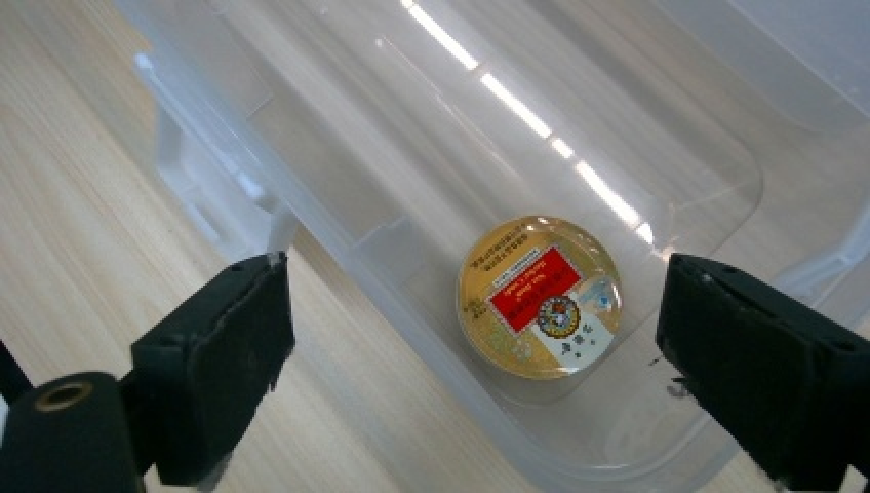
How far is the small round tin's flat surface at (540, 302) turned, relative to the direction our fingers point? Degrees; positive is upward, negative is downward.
28
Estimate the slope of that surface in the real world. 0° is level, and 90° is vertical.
0 degrees
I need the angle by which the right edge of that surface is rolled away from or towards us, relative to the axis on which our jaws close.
2 degrees towards us
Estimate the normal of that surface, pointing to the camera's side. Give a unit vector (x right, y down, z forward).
x=-0.03, y=-0.17, z=-0.98
